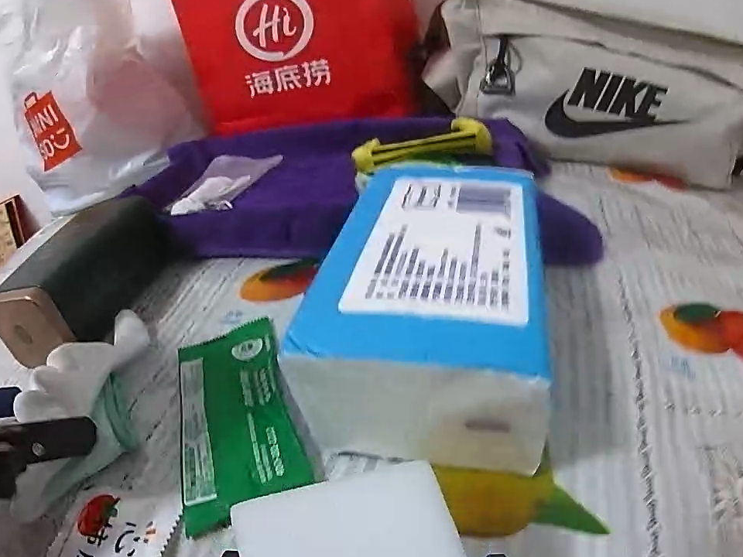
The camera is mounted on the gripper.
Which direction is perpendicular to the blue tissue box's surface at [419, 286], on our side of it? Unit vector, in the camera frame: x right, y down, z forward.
(-0.13, -0.81, -0.57)
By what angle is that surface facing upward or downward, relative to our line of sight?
up by 54 degrees
